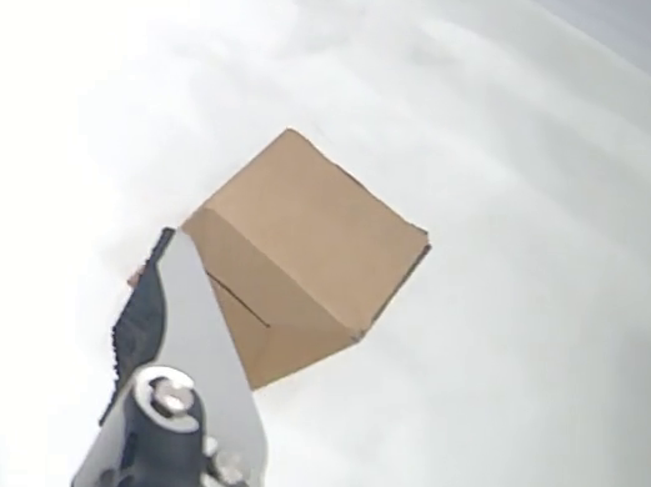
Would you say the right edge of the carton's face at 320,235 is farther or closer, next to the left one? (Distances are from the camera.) Farther
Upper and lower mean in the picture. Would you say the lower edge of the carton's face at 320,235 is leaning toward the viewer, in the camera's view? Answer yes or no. Yes
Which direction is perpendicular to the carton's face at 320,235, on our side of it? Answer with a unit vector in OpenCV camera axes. [0.60, -0.47, -0.65]
